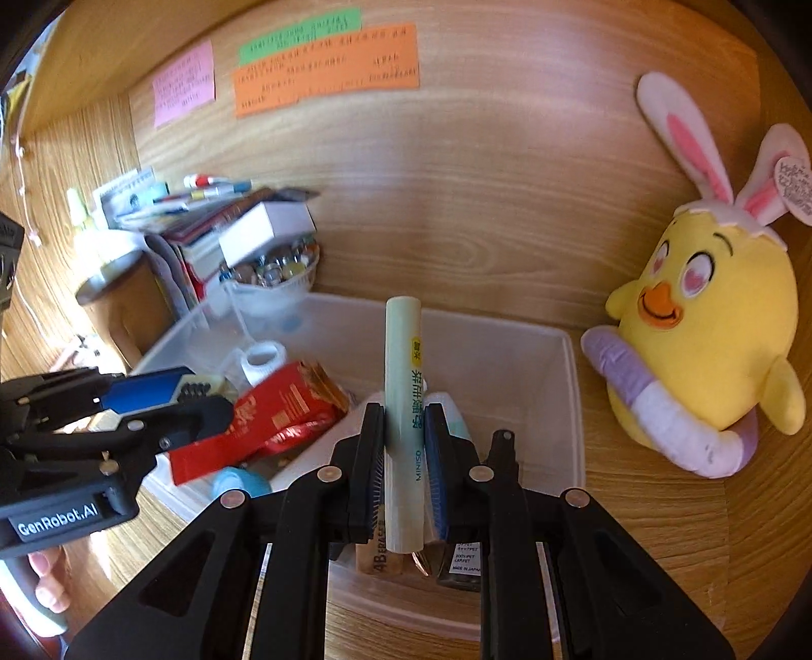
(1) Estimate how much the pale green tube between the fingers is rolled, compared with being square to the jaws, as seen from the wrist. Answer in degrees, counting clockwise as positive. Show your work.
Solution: Ends: upper (403, 296); lower (405, 553)
Axis, lower to upper (right, down, forward): [-0.01, -0.96, 0.29]
Fingers: [-0.02, -0.24, 0.97]
Result: 0
